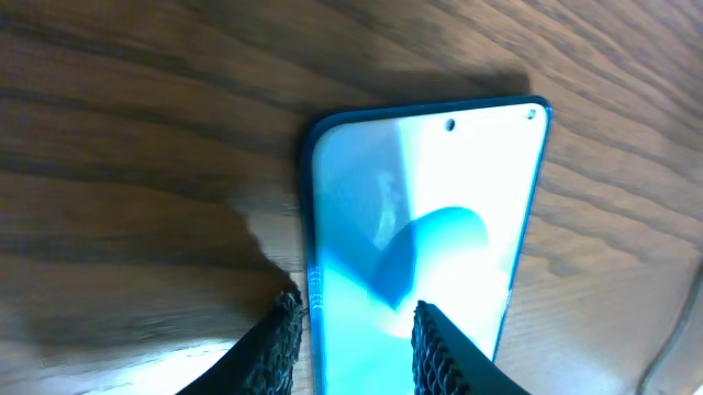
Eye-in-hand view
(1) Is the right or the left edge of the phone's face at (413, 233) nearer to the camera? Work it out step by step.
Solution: Normal (right, down, forward): (0.44, 0.37, -0.82)
Result: left
